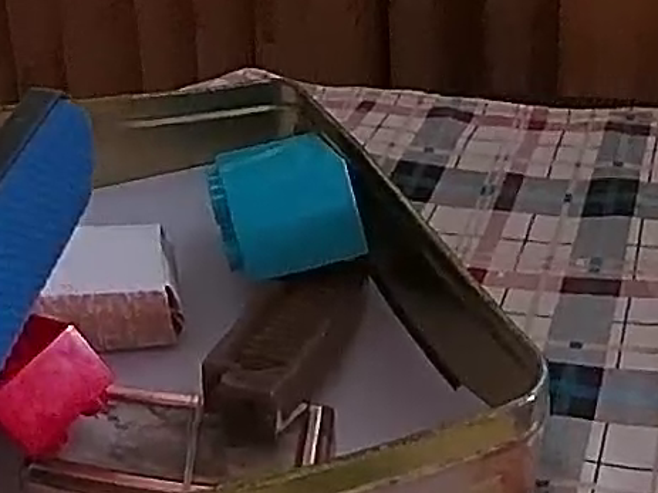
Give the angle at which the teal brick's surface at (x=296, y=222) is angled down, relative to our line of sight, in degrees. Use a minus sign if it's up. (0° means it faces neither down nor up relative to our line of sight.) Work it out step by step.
Normal (right, down, forward): x=0.12, y=0.16, z=-0.98
Result: 8
